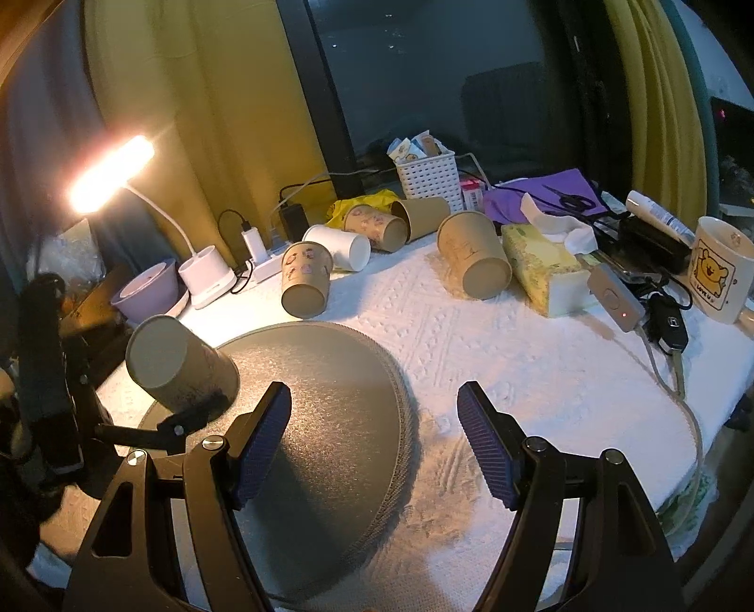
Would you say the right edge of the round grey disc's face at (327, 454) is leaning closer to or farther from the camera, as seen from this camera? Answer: closer
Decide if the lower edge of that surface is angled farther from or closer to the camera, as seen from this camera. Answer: closer
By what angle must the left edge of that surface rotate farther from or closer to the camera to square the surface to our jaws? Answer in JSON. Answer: {"turn": "closer", "degrees": 16}
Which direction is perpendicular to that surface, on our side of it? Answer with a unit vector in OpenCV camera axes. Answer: [-0.26, -0.79, -0.56]
